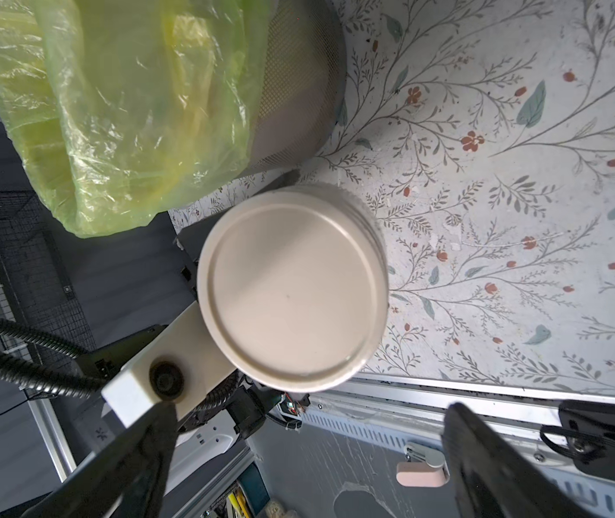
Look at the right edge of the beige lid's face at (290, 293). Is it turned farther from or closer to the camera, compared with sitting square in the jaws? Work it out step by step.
Normal (right, down, forward): (-0.28, 0.27, -0.92)
Line between the fingertips: (1.00, 0.01, -0.02)
Result: Closer.
